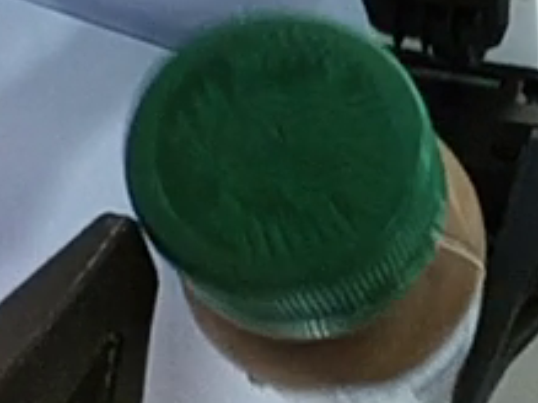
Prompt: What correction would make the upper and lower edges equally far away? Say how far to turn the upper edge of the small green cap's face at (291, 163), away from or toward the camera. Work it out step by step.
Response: Normal (right, down, forward): [-0.19, -0.18, -0.97]
Result: Turn it toward the camera by 13 degrees

